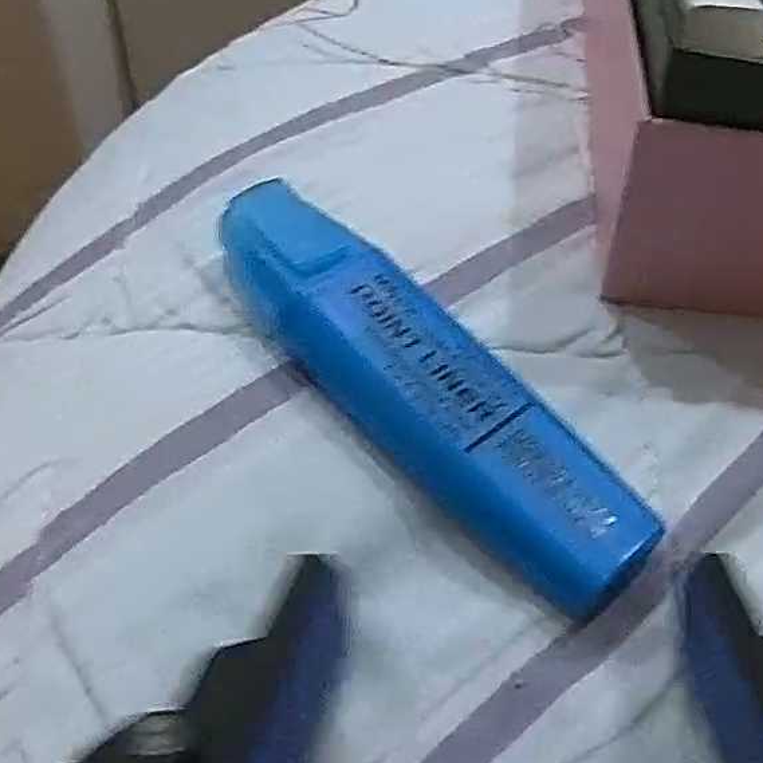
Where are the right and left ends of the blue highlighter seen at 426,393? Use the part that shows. 627,579 and 228,203
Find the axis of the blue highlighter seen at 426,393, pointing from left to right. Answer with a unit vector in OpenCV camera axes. (0.65, 0.63, -0.42)
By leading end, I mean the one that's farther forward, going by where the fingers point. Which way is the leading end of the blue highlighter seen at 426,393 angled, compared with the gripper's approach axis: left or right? Left
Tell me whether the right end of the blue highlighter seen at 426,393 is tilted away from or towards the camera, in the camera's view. Towards
